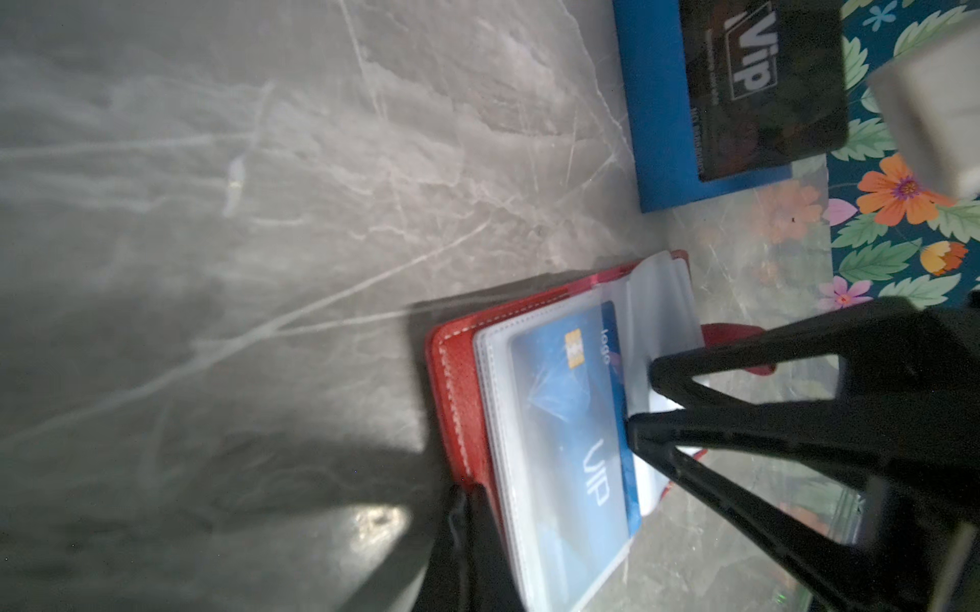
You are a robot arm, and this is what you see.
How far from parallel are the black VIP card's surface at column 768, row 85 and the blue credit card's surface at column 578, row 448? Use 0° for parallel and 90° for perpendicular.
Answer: 63 degrees
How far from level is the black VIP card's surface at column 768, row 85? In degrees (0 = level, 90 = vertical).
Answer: 62 degrees
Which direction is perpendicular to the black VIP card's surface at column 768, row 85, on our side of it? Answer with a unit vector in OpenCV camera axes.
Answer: x=-0.38, y=0.21, z=-0.90
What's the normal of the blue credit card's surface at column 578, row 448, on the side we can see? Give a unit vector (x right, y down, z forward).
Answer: x=0.63, y=-0.02, z=-0.77
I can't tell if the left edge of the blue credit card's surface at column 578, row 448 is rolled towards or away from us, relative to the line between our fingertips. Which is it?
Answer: towards us
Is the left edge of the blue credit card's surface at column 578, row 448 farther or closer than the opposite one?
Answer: closer
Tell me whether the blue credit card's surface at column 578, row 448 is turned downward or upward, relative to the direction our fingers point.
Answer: upward
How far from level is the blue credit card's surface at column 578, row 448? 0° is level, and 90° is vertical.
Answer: 1 degree
